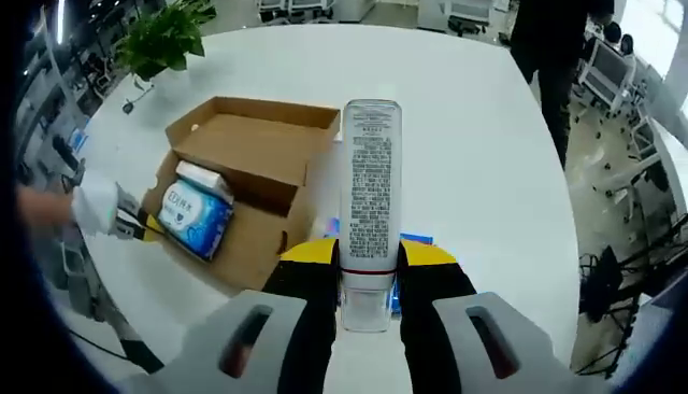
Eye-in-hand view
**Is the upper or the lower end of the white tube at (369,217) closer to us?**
the upper end

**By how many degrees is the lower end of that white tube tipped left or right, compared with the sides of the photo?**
2° left

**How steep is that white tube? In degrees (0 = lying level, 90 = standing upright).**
34°

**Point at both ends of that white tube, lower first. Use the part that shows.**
(364,331) and (371,100)

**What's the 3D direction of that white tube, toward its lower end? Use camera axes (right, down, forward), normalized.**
[-0.02, 0.99, 0.13]

